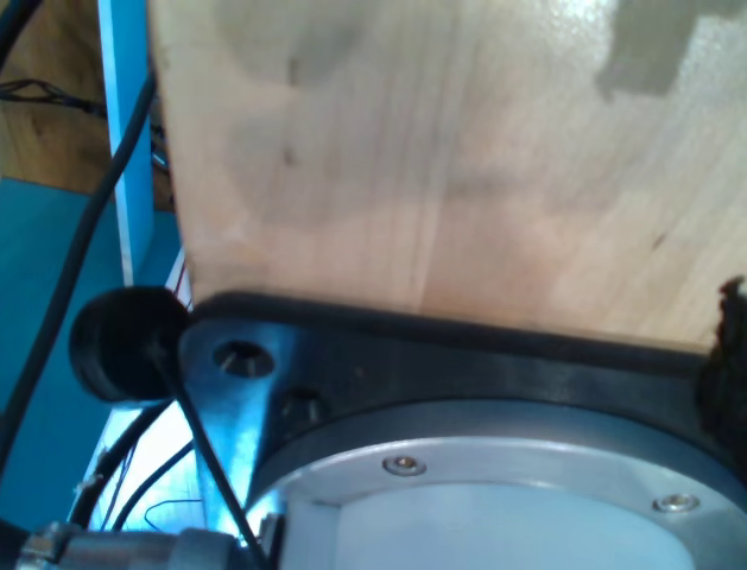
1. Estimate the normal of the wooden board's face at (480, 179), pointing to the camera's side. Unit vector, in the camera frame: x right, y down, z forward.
x=-0.08, y=0.72, z=-0.68
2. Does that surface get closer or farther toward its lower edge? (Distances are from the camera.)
farther
